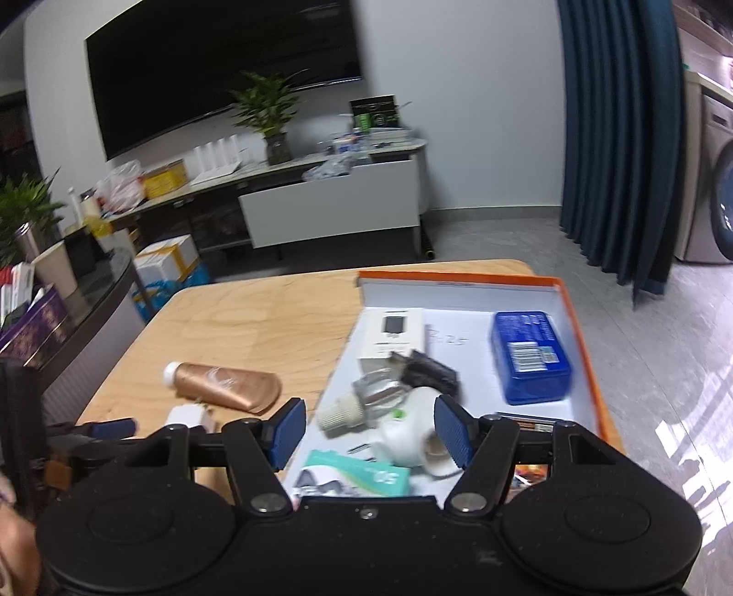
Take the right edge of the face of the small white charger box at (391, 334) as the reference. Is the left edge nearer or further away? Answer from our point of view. further away
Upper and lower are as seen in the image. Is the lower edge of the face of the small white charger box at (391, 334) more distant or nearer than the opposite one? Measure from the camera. nearer
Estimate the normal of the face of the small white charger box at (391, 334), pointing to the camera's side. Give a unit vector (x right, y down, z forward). x=-0.16, y=-0.83, z=-0.54
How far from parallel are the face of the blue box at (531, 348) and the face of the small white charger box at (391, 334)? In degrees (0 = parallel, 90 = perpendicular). 2 deg
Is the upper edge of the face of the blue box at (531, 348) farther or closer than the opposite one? farther
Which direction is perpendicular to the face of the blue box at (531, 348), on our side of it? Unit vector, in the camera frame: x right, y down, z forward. x=-0.13, y=-0.83, z=-0.55
